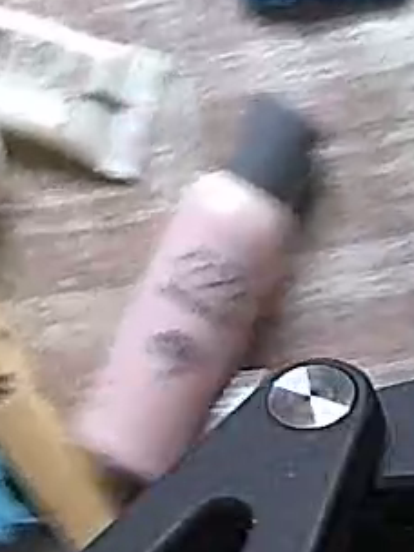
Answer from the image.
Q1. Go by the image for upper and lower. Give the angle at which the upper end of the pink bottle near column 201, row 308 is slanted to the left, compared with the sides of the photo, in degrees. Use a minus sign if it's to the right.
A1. -29

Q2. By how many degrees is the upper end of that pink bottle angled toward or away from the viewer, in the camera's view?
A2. 0 degrees.

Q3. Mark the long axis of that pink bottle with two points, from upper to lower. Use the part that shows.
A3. column 311, row 116 and column 102, row 501

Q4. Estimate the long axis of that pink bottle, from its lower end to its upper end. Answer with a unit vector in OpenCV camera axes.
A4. [0.53, -0.85, 0.02]

